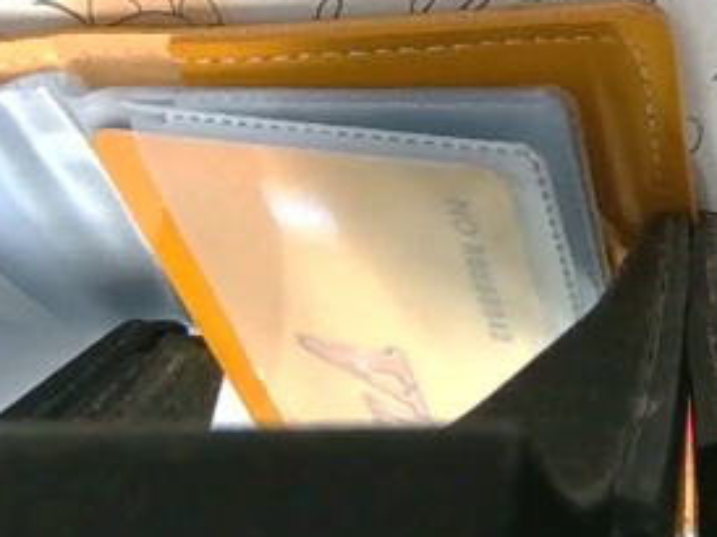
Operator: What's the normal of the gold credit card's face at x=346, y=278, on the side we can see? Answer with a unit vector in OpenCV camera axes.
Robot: x=-0.39, y=0.70, z=-0.60
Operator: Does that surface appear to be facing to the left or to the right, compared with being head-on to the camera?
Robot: left
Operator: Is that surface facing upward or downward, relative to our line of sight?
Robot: down
